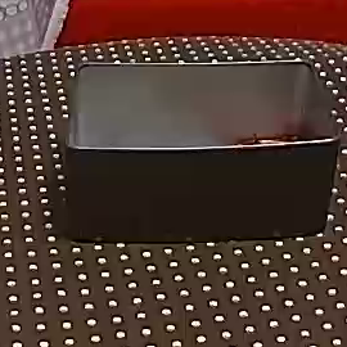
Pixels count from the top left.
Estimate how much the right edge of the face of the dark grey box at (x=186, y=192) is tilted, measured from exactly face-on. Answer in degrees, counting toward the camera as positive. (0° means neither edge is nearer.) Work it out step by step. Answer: Normal (right, down, forward): (0.07, 0.59, -0.80)
Result: -6
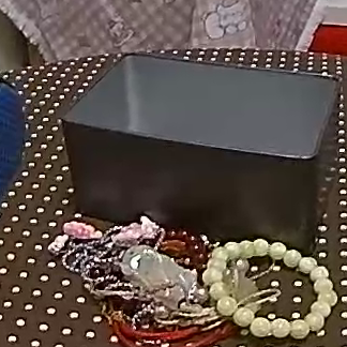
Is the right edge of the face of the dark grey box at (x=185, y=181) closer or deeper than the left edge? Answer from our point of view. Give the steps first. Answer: Normal (right, down, forward): (-0.35, 0.54, -0.76)
Result: closer
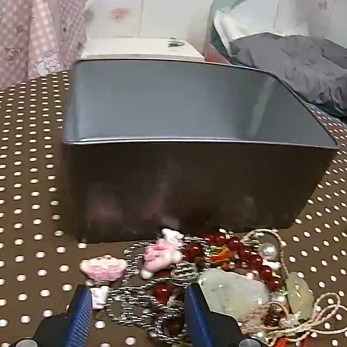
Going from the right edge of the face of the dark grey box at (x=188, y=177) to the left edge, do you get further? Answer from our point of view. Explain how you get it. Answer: Normal (right, down, forward): (0.21, 0.66, -0.73)
Result: no
